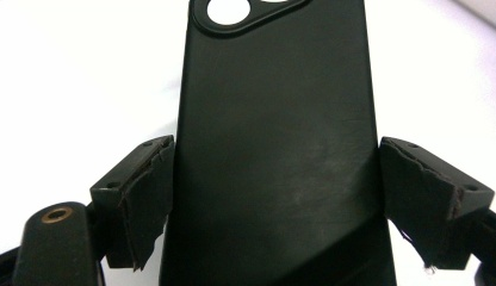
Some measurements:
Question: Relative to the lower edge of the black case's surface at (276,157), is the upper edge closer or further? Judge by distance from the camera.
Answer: Further

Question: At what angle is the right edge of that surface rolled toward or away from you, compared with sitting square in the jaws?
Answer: 0 deg

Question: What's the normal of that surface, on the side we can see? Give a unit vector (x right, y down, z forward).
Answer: [-0.01, -0.25, -0.97]

